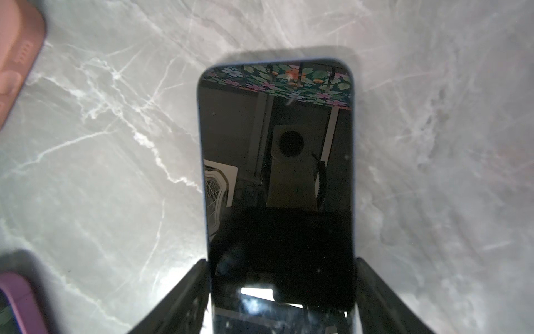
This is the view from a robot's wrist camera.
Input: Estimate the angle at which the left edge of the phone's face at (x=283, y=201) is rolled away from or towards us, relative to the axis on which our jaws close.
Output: 4 deg away
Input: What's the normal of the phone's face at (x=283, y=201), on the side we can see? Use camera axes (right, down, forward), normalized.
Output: [-0.12, -0.02, -0.99]
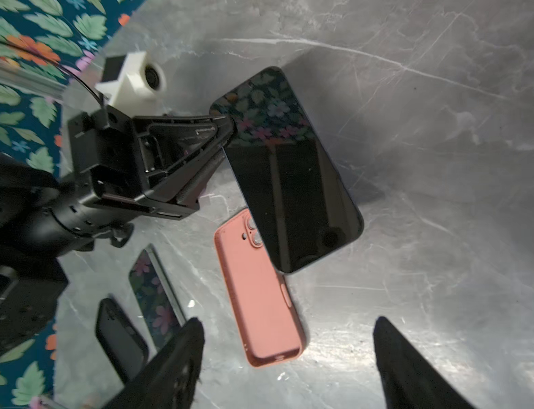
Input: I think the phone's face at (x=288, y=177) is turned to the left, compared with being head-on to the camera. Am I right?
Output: yep
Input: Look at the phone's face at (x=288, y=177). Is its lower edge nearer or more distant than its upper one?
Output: nearer
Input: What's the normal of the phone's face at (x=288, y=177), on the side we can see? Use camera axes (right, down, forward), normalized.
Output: [-0.23, -0.25, -0.94]
